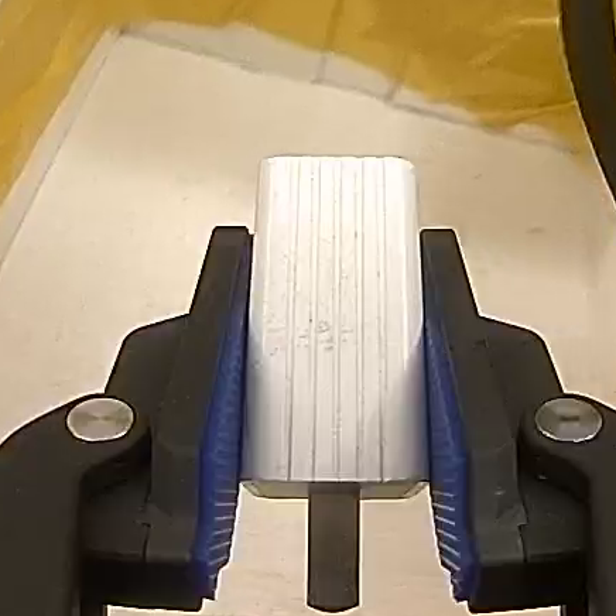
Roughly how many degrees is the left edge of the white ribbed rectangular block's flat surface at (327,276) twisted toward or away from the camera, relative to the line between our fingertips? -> 2° away from the camera.
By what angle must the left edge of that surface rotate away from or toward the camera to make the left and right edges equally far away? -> Turn it 2° toward the camera.
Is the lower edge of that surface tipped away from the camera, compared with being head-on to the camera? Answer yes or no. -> No.
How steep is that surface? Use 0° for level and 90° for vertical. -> 19°.
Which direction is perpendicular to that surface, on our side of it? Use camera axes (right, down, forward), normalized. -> [-0.05, -0.27, -0.96]
